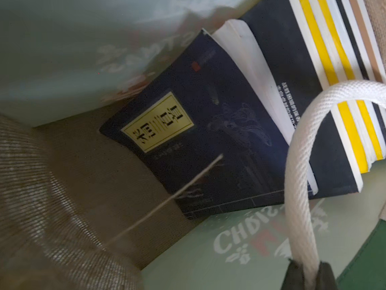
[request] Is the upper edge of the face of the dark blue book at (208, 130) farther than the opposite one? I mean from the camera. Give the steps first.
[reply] Normal (right, down, forward): x=-0.65, y=0.50, z=-0.57
Result: no
